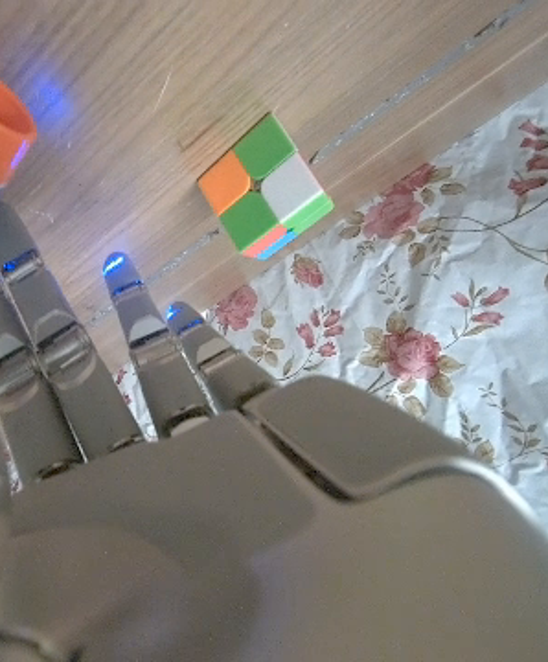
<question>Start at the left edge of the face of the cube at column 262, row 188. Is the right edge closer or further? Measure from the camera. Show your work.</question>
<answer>Normal (right, down, forward): x=-0.24, y=0.05, z=-0.97
Result: closer</answer>
